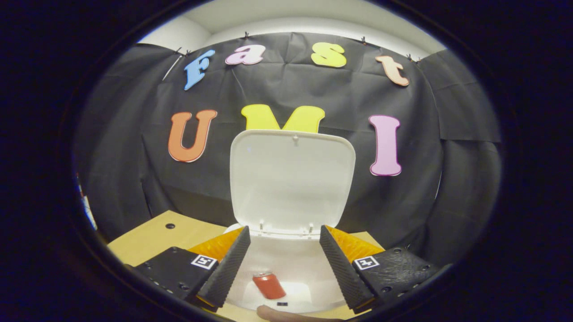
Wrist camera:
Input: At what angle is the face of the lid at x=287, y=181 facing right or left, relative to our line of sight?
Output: 0 degrees.
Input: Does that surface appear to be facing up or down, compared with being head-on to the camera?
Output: Down.
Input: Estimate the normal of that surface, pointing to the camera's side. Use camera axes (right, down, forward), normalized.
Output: x=-0.01, y=0.16, z=-0.99
